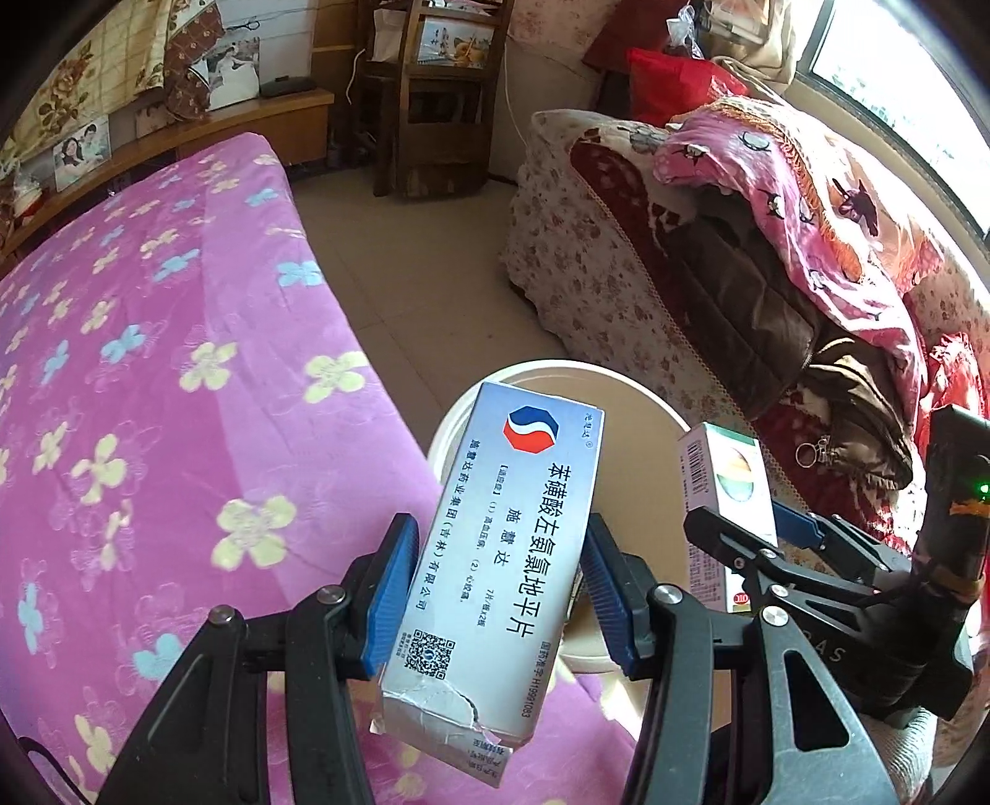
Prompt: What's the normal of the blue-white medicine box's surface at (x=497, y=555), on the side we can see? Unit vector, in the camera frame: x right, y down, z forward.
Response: [0.06, -0.56, -0.83]

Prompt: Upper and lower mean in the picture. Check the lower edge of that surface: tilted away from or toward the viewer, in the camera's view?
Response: toward

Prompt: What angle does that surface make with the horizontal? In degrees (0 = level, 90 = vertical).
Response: 9°

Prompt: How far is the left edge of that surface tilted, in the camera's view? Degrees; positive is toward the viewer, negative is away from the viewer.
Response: 4

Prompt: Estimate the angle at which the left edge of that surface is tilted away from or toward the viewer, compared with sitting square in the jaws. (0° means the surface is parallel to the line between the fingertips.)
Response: toward by 2°

